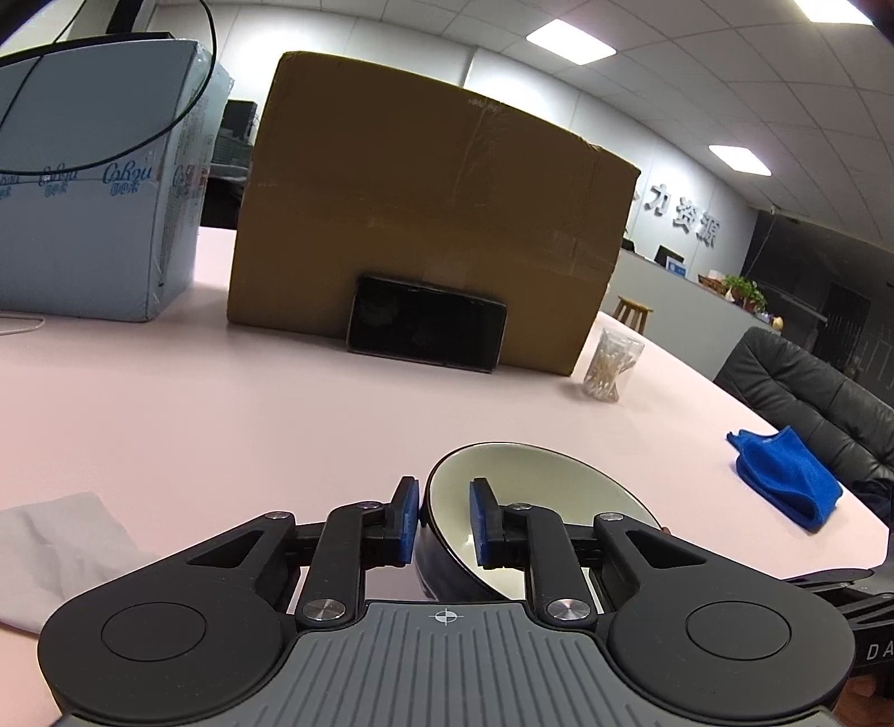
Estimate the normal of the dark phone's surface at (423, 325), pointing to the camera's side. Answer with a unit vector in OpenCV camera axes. (0.30, 0.17, -0.94)
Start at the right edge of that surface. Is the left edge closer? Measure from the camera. yes
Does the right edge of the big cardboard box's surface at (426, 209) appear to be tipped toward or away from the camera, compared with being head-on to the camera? away from the camera
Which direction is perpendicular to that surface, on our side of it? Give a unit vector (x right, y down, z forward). (0.25, 0.40, -0.88)
